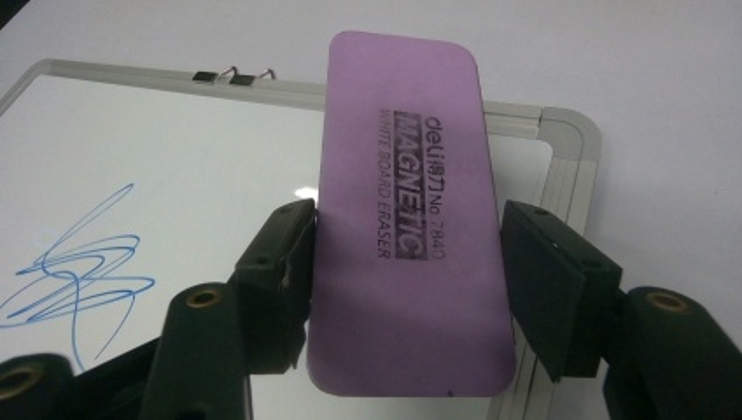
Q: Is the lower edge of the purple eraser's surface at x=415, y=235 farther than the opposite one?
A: nope
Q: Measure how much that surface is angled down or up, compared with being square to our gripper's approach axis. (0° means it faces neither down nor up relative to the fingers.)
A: 39 deg up
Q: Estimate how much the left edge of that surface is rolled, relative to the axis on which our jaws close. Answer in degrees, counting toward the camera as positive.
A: 3
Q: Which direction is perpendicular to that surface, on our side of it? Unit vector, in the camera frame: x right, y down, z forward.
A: x=0.06, y=-0.37, z=-0.93
